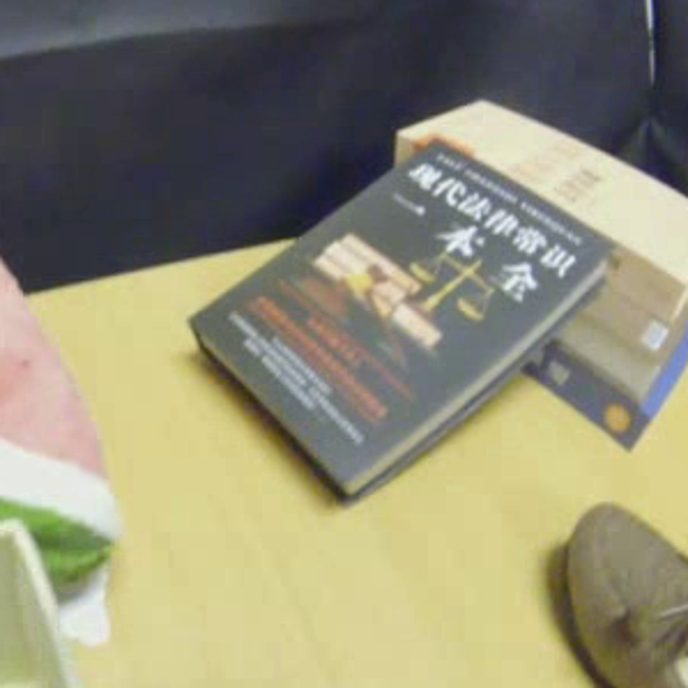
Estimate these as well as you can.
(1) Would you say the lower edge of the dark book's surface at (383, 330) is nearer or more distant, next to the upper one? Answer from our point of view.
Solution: Nearer.
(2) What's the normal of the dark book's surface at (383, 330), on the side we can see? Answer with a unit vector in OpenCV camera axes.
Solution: x=-0.08, y=-0.53, z=-0.84
